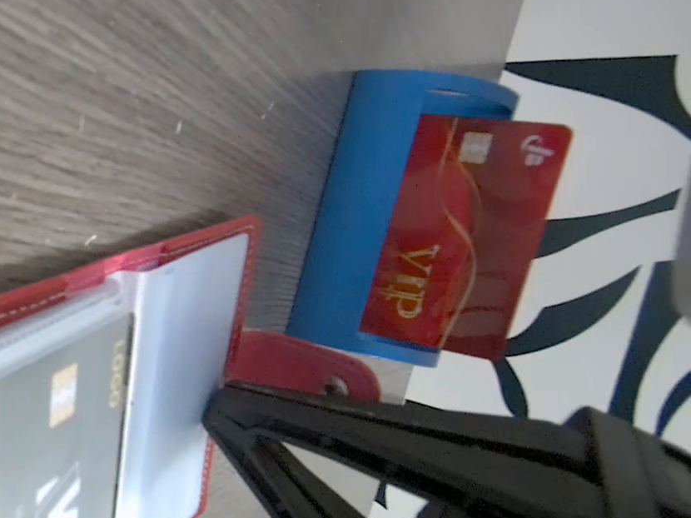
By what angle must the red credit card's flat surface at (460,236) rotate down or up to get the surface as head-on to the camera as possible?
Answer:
turn it down by 4°
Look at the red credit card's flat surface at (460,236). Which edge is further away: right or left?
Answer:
the right edge
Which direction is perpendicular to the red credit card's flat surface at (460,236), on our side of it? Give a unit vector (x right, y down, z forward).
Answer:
[0.33, -0.04, -0.94]
